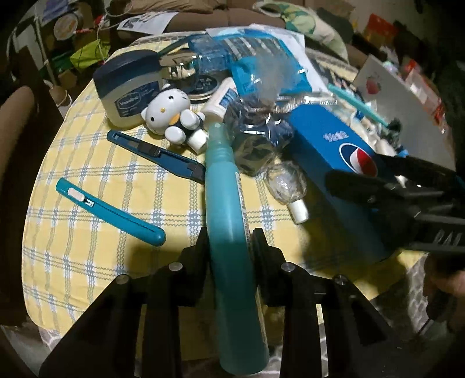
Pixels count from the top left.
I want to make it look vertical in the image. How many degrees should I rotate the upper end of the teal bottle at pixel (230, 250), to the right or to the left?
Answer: turn it right by 7°
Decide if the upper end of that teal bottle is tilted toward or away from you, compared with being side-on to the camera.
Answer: away
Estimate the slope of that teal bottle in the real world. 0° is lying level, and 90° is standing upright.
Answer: 3°
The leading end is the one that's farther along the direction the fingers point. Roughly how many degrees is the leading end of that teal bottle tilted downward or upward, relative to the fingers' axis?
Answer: up by 45°
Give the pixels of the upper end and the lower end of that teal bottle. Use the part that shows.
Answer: (215, 122) and (248, 374)
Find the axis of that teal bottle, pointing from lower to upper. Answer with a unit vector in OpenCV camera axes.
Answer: (-0.13, -0.87, 0.48)
